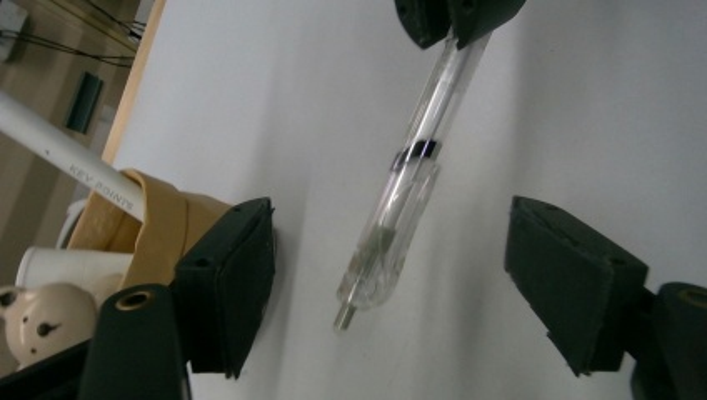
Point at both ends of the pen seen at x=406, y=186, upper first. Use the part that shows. x=470, y=27 and x=346, y=334
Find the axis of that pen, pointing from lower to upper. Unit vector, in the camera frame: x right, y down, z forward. x=0.36, y=-0.93, z=-0.09
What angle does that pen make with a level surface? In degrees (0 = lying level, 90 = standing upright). 8°
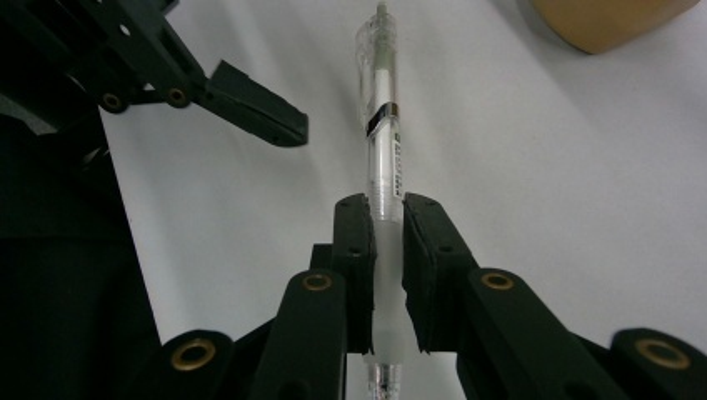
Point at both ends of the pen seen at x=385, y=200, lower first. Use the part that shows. x=390, y=399 and x=379, y=2
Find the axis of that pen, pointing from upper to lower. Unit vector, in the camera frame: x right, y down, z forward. x=0.01, y=0.97, z=-0.23
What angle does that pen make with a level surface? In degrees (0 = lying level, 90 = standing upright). 2°
